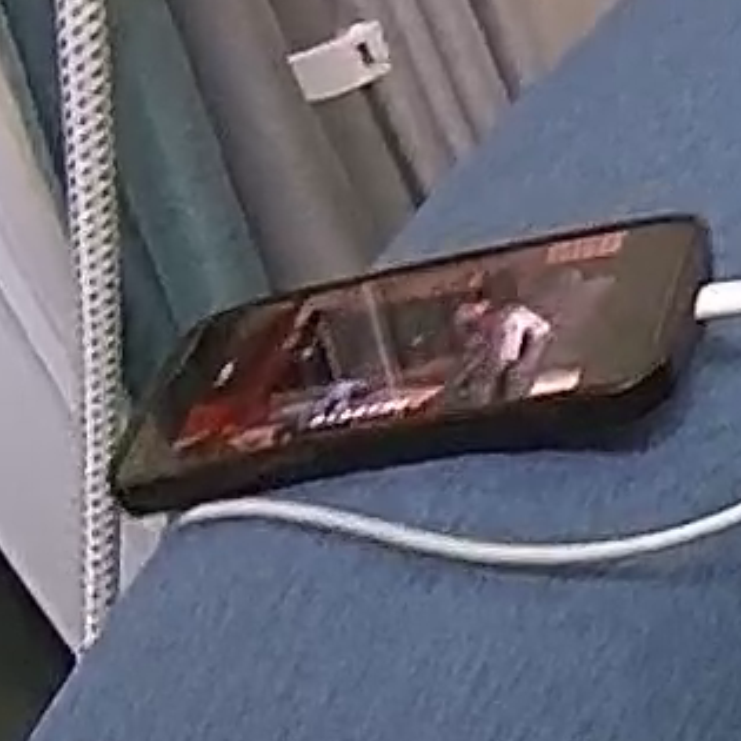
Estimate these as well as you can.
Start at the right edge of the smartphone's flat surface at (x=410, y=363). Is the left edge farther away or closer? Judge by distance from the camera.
Farther away.
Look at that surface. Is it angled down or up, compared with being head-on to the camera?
Up.
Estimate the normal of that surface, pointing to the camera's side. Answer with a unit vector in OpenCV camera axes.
(-0.38, -0.78, -0.50)
